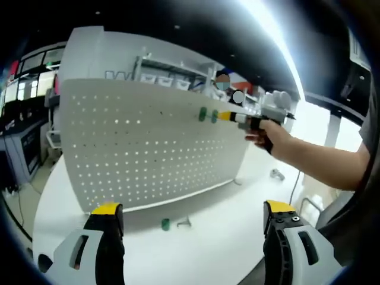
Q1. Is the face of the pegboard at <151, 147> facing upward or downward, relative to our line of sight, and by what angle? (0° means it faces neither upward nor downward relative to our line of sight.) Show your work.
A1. Normal (right, down, forward): (0.56, 0.35, -0.75)
Result: 24° downward

